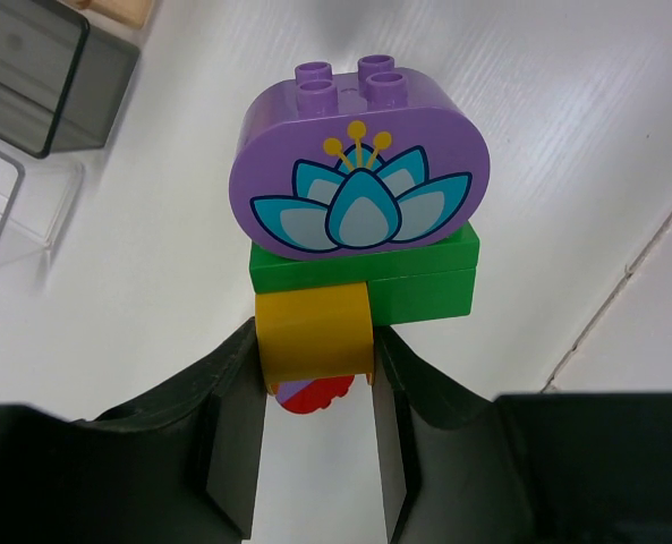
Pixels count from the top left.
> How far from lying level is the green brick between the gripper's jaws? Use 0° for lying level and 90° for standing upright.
5 degrees
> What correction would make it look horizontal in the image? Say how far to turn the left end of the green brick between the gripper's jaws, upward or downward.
turn it upward by 7 degrees
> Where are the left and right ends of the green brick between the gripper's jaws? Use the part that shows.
(251, 281) and (480, 253)
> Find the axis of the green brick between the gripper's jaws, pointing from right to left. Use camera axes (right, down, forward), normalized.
[-0.99, 0.12, 0.01]
